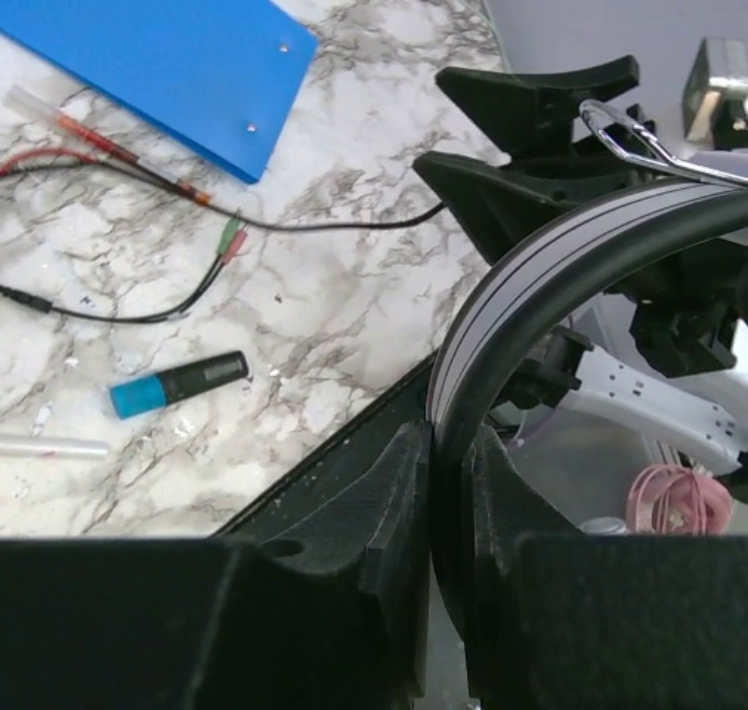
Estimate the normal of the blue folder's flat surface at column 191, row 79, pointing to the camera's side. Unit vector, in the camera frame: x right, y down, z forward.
[0.50, -0.06, -0.87]
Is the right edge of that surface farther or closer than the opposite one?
Farther.
